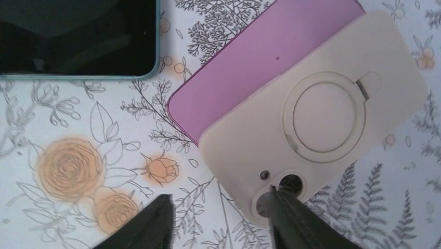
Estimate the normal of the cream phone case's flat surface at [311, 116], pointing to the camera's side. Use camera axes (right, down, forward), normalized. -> (0.13, 0.04, -0.99)
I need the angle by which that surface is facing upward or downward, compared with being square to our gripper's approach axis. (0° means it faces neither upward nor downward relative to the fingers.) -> 22° up
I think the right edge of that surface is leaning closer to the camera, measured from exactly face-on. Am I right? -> Nope
